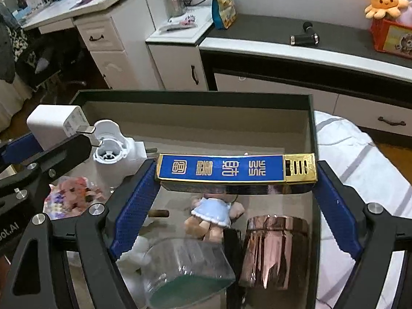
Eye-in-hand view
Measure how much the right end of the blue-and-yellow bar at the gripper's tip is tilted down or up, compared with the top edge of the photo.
Up by 1°
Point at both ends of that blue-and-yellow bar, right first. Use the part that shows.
[316, 170] and [156, 171]
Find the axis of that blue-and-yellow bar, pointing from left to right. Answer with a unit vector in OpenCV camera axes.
(0.97, -0.01, -0.24)
